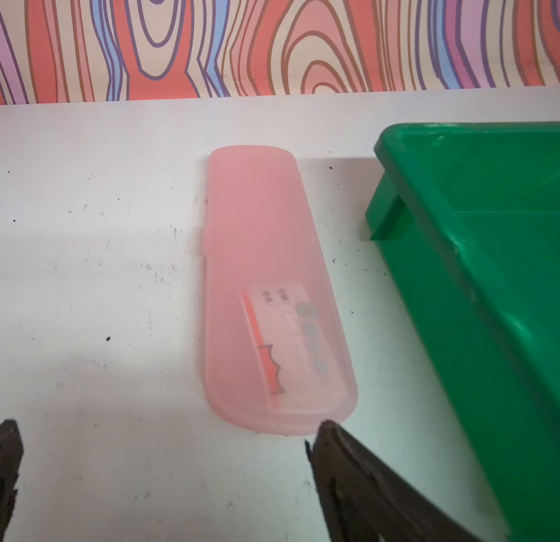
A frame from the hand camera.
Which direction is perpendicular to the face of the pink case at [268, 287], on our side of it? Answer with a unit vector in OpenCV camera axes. x=0.22, y=-0.61, z=-0.76
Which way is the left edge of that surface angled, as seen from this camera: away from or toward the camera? toward
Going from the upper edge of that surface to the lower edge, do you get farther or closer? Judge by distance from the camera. closer
